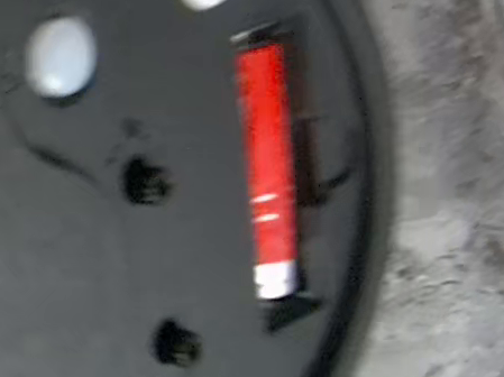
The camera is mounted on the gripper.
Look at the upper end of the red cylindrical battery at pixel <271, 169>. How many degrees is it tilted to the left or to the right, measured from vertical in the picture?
to the left by 4 degrees
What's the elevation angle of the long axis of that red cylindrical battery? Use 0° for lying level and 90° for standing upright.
1 degree
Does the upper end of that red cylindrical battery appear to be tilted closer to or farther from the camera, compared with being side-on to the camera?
closer to the camera
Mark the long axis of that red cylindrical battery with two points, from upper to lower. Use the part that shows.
<262, 39> and <280, 301>
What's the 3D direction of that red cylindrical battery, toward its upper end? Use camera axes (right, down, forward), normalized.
x=-0.06, y=-0.97, z=-0.25
